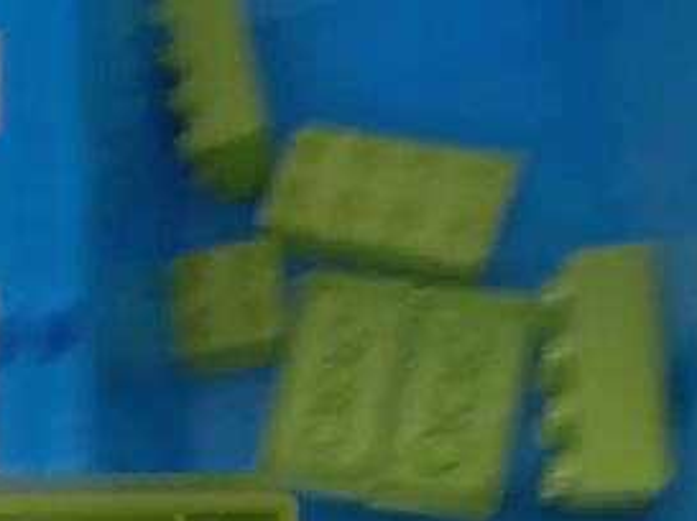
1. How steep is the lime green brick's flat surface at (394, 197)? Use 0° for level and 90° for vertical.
2 deg.
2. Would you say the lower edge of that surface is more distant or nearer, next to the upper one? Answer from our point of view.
Nearer.
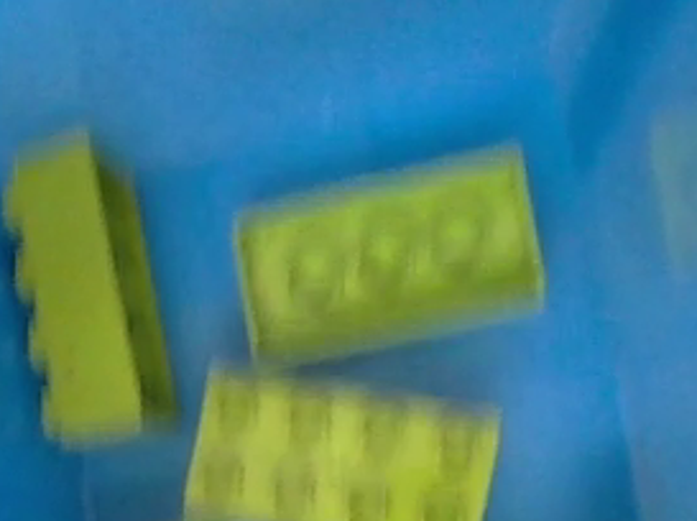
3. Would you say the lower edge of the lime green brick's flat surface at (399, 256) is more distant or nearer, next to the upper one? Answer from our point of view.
Nearer.
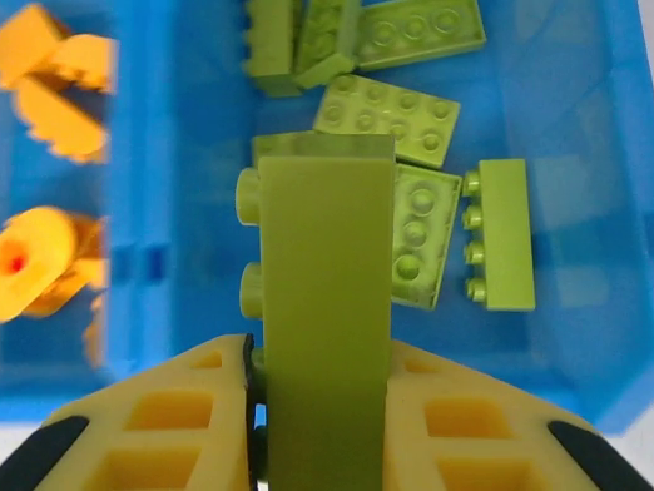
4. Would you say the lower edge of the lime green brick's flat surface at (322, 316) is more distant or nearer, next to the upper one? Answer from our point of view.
More distant.
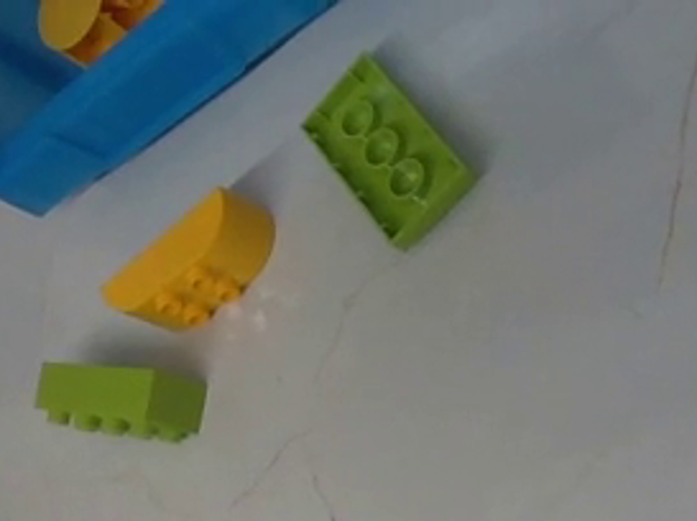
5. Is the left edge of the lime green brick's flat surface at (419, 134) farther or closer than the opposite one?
Farther.
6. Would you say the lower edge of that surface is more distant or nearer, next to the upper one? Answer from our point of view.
Nearer.
